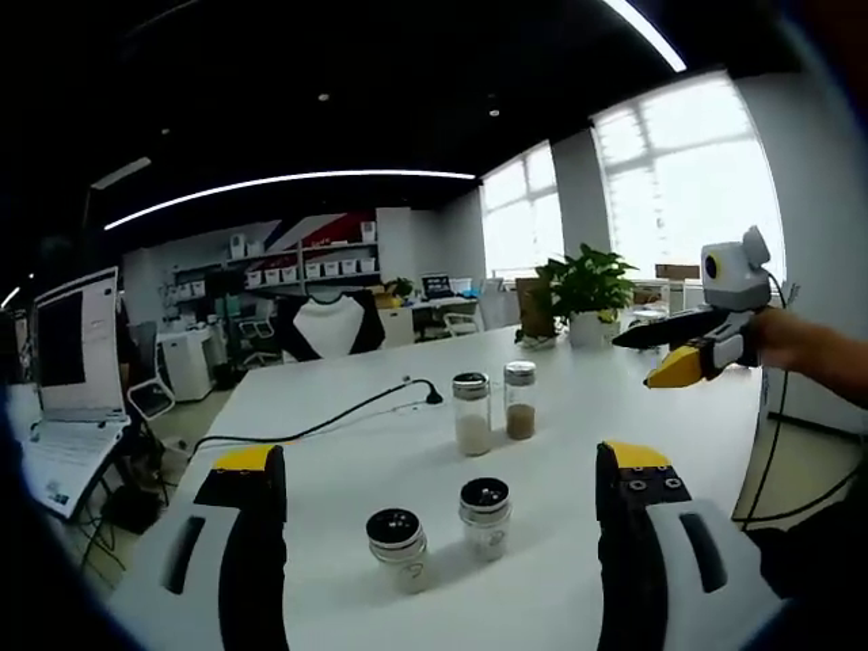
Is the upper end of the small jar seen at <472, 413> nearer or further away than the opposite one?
nearer
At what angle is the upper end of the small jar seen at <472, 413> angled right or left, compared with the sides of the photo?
4 degrees left
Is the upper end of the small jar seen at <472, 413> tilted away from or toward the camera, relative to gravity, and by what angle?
1 degree away
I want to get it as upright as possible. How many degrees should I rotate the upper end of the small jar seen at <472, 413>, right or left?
turn it 1 degree right
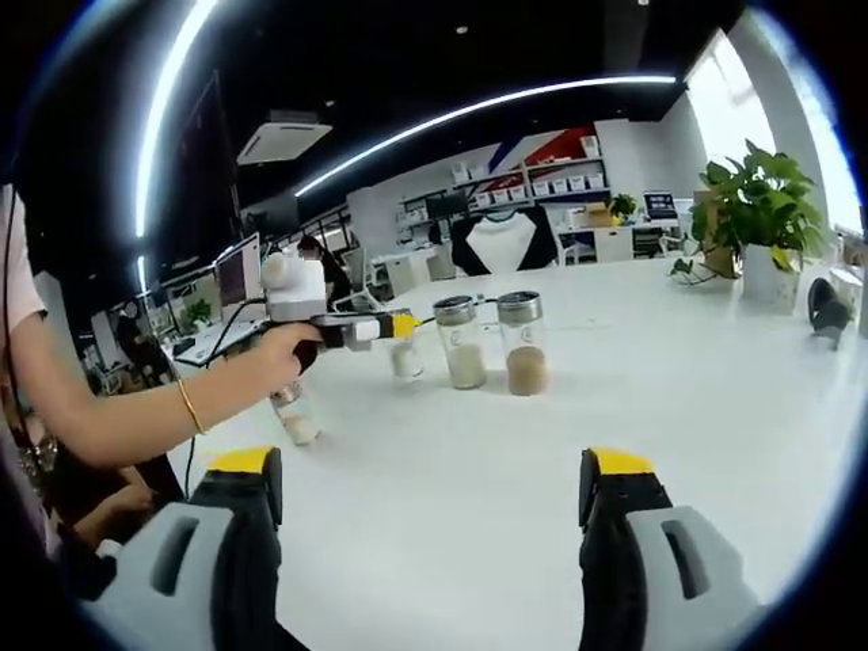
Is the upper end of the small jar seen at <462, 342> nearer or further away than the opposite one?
nearer
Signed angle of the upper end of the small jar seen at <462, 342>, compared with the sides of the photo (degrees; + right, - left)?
-12
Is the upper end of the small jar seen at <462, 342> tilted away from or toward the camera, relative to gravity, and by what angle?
0 degrees
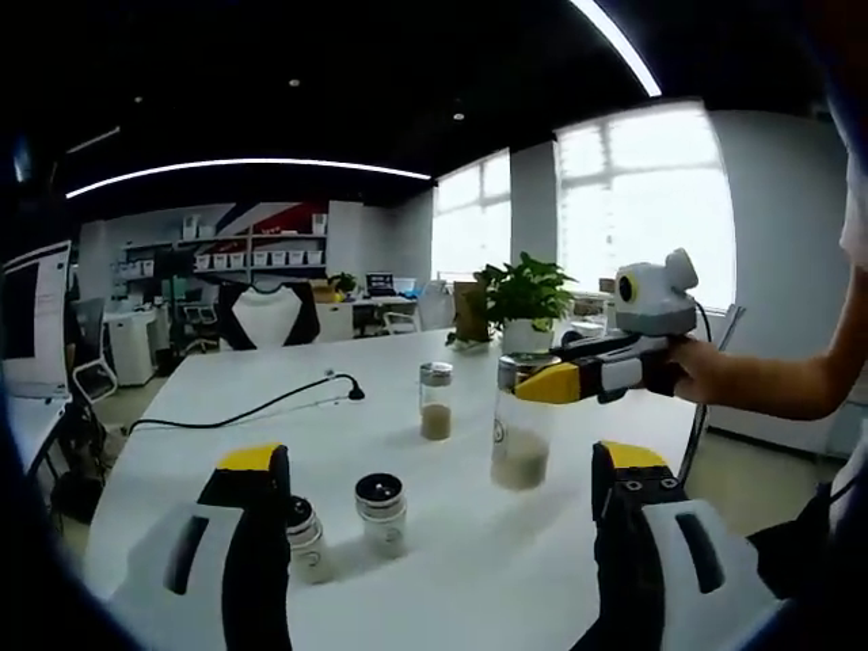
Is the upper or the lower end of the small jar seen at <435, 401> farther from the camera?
lower
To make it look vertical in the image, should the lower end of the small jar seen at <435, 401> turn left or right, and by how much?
turn it 1 degree right
